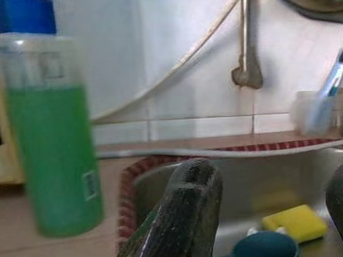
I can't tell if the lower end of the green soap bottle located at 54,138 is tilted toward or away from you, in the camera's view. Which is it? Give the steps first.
Ends: lower 74,234; upper 32,33
Axis, upper to lower (right, down, forward): [0.06, 0.96, 0.28]
Result: Away from me.
